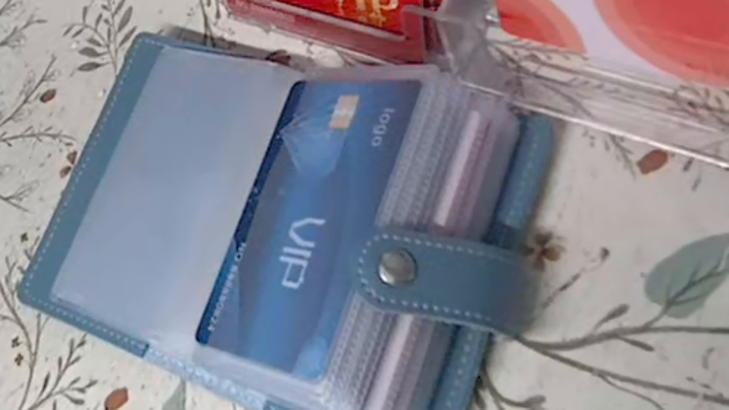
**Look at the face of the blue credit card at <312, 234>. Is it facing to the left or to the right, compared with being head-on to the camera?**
left

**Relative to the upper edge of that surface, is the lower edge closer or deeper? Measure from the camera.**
closer

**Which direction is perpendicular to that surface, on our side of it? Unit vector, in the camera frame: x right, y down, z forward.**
[-0.59, -0.44, -0.68]

